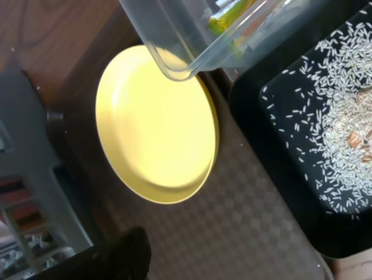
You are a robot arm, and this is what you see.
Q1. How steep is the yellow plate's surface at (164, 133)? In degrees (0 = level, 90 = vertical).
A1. 0 deg

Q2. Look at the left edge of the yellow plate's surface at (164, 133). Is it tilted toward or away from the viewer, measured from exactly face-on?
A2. away

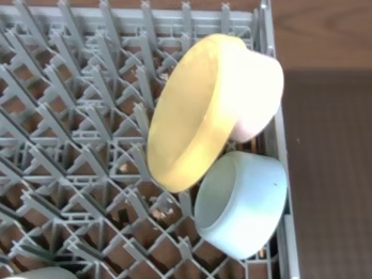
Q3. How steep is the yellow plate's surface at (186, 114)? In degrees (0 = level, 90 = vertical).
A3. 56 deg

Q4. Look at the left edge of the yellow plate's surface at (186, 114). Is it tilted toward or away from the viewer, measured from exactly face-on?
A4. away

